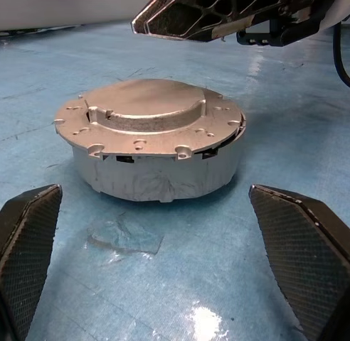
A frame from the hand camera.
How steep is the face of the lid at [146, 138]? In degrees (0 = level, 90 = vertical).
1°
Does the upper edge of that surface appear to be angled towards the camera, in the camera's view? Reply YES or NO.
NO
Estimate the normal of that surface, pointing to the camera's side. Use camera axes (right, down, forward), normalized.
[0.05, -0.81, -0.58]
